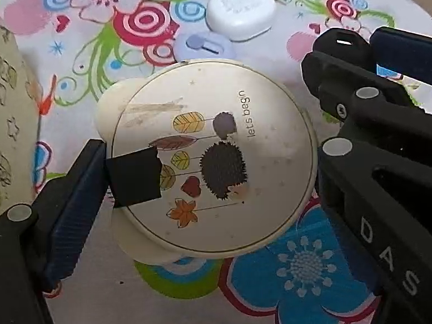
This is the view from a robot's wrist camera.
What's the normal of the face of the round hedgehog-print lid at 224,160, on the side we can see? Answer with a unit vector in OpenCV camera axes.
[0.05, -0.22, -0.97]
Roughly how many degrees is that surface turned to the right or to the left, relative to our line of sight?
right by 4 degrees
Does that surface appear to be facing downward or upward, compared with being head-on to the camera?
up
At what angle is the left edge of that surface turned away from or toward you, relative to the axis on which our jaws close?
toward by 1 degree
